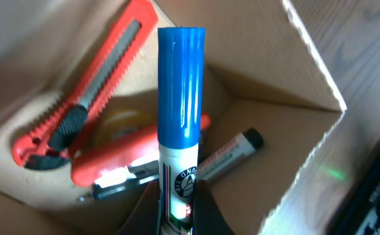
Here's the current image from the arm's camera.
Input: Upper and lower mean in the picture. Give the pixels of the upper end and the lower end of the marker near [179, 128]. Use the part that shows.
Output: [182, 27] and [175, 234]
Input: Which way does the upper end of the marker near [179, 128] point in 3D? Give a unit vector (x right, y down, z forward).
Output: [0.05, -0.96, -0.28]
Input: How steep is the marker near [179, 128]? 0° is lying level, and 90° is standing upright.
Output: 6 degrees
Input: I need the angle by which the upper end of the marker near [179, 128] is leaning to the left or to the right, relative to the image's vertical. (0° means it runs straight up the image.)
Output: to the right by 2 degrees
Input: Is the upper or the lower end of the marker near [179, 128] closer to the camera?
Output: the upper end
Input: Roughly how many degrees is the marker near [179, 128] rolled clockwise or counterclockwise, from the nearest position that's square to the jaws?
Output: clockwise by 1 degree
